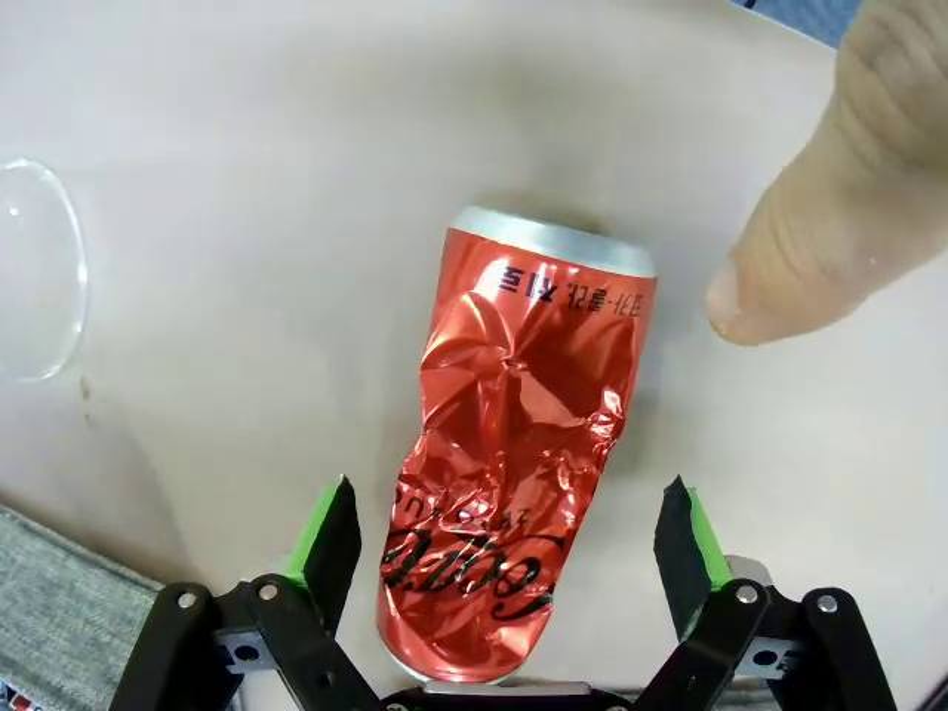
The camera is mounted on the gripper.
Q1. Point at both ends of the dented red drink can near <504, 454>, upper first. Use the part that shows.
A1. <565, 226> and <437, 681>

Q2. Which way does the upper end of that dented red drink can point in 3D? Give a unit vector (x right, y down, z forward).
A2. [0.24, -0.95, -0.18]

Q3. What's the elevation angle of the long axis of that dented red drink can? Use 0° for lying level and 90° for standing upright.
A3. 6 degrees.

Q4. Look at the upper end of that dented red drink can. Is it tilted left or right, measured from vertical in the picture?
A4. Right.

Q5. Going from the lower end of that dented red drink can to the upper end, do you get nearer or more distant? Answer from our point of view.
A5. Nearer.

